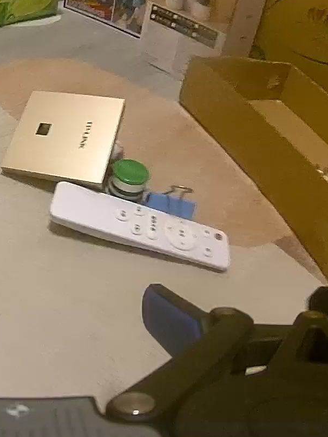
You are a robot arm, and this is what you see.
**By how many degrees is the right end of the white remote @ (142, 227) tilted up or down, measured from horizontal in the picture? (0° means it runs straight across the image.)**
17 degrees down.

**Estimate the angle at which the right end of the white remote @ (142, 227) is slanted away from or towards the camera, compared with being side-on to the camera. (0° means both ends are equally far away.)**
14 degrees away from the camera.

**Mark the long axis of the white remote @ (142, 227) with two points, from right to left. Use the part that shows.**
(231, 255) and (51, 199)

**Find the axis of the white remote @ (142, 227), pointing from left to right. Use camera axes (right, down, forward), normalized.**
x=0.92, y=0.29, z=0.27

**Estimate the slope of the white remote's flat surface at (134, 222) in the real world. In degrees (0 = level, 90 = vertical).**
7 degrees.

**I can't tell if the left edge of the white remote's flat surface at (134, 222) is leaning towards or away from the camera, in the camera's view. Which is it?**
Towards the camera.

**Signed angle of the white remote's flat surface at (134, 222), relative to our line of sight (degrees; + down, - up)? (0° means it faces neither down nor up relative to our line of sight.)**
-38

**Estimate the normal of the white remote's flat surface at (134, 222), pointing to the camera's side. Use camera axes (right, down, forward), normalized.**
x=0.39, y=-0.59, z=-0.70

